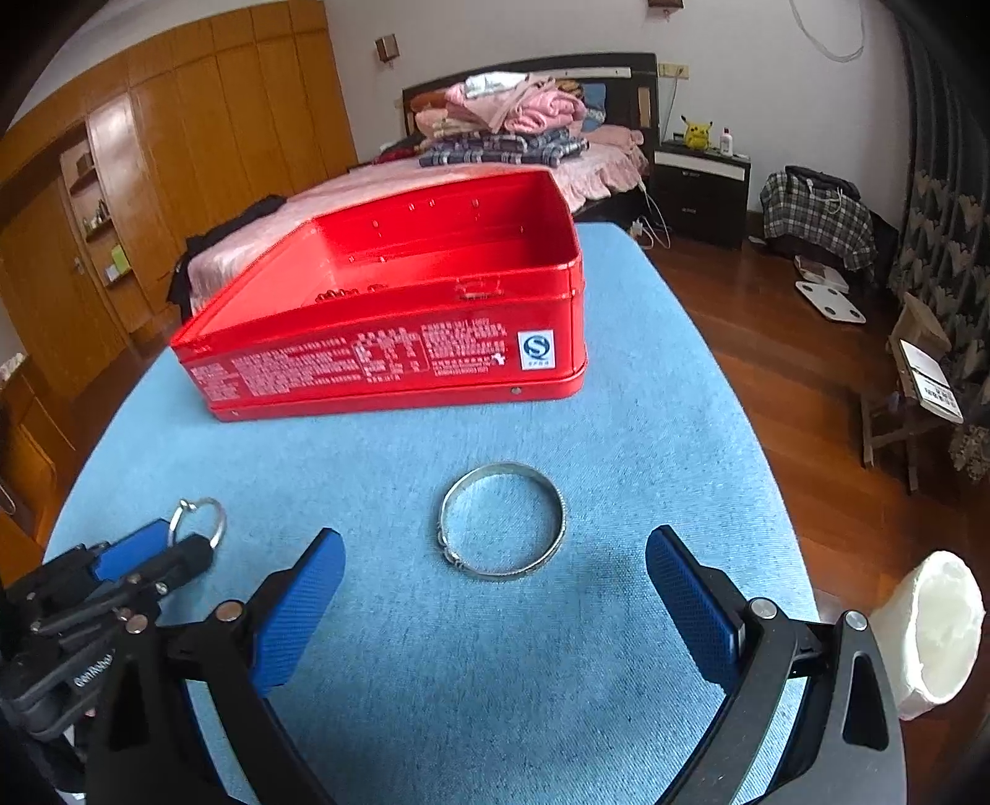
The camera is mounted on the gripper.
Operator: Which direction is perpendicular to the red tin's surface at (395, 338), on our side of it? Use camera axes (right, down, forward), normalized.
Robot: x=-0.06, y=0.69, z=-0.72
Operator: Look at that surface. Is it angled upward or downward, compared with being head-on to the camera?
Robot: downward
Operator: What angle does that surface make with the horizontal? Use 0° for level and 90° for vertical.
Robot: 89°
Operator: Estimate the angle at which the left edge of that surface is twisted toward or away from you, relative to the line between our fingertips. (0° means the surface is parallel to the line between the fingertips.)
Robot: 4° away from me
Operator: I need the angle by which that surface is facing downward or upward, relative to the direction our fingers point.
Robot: 32° downward
